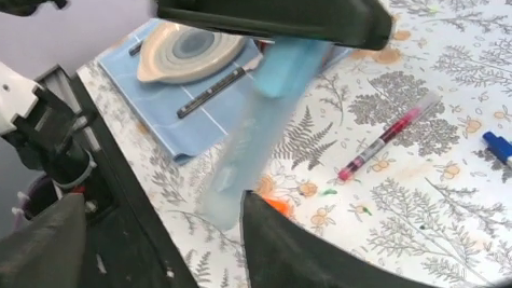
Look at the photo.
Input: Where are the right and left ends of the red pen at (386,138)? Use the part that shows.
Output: (437,93) and (339,178)
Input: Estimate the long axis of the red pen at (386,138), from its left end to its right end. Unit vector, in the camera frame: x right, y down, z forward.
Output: [0.74, -0.61, 0.28]
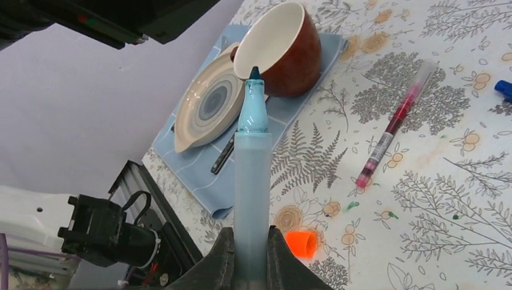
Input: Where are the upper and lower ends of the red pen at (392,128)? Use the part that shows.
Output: (431,62) and (358,186)
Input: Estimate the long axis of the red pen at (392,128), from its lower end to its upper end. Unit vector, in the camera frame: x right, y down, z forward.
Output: [0.51, -0.85, 0.14]
